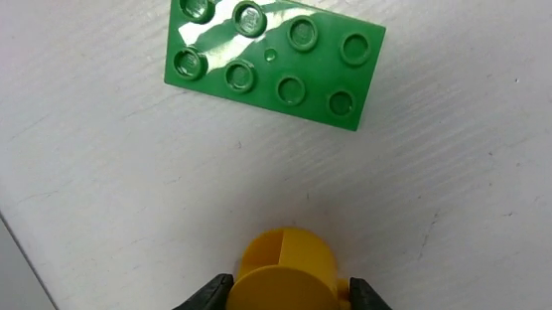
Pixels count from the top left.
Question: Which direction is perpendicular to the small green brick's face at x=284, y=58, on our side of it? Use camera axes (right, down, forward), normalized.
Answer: (-0.07, 0.27, -0.96)

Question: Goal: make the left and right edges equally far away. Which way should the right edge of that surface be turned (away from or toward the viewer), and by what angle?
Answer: Turn it 3 deg away from the viewer.

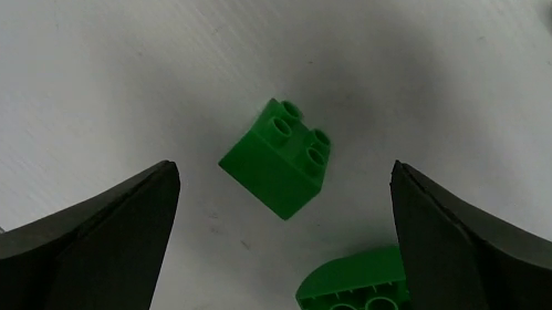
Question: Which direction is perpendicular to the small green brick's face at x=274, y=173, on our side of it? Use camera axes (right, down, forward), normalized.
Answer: (-0.19, 0.44, -0.88)

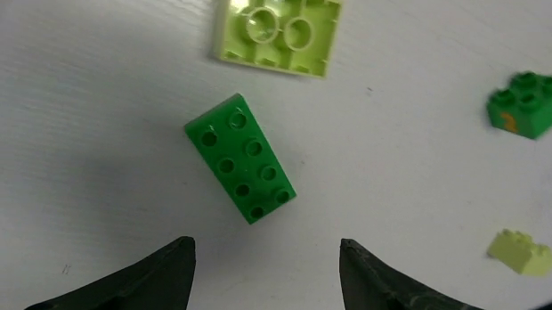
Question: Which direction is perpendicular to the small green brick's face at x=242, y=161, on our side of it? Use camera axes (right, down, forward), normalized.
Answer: (0.31, 0.32, -0.89)

